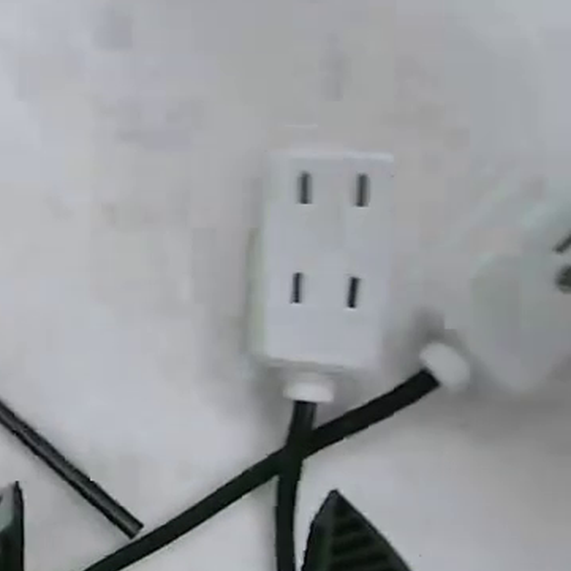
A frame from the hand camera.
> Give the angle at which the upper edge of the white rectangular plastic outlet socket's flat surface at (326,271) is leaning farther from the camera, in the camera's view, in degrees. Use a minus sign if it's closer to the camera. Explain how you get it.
Normal (right, down, forward): [0.13, -0.06, -0.99]
Result: 5
